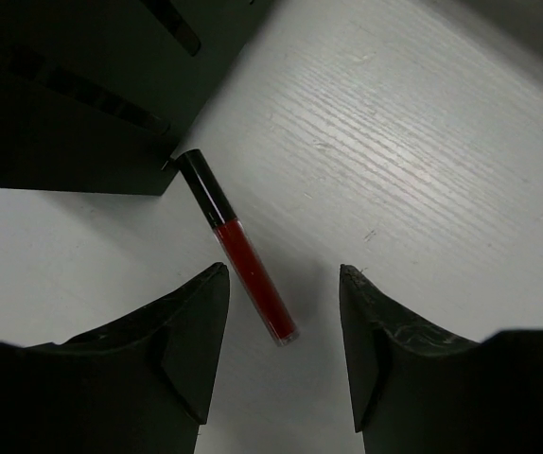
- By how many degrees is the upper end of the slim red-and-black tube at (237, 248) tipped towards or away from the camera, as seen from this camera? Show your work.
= Ends: upper (184, 153); lower (290, 341)
Axis, lower to upper (right, down, forward): [-0.48, -0.88, -0.04]
Result: Towards the camera by 3°
